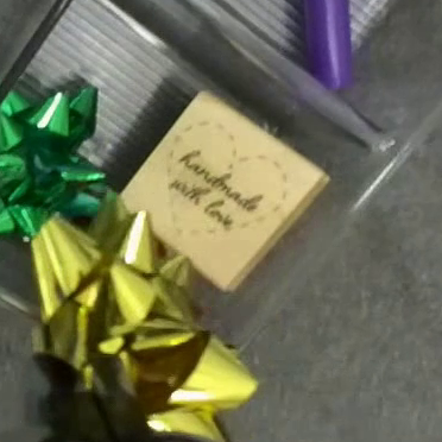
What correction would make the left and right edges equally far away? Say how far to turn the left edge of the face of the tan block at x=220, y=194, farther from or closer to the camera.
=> Turn it 9° closer to the camera.
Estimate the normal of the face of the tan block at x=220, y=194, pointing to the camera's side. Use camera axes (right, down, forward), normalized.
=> [-0.15, -0.06, -0.99]
